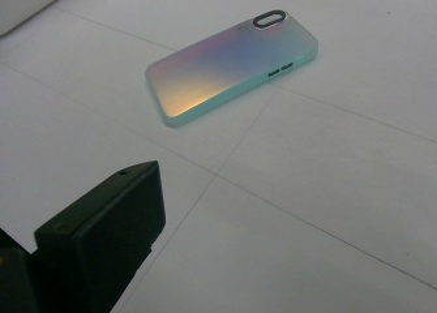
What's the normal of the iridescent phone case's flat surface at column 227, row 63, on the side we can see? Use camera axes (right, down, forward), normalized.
[-0.27, -0.49, -0.83]
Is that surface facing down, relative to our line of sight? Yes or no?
no
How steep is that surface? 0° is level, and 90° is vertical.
1°
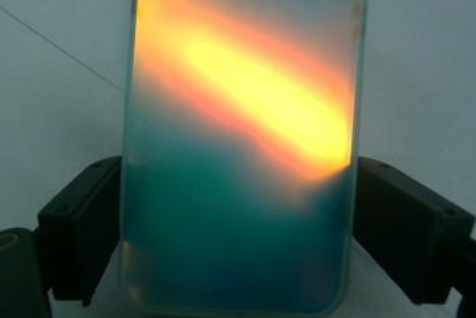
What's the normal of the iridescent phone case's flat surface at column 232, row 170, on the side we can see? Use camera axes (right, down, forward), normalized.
[0.09, -0.03, -1.00]
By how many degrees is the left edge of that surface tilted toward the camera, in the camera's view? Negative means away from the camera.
4
